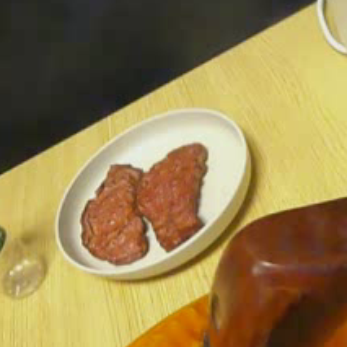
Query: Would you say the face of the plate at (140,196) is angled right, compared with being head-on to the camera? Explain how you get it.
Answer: Normal (right, down, forward): (-0.49, -0.63, -0.61)
Result: no
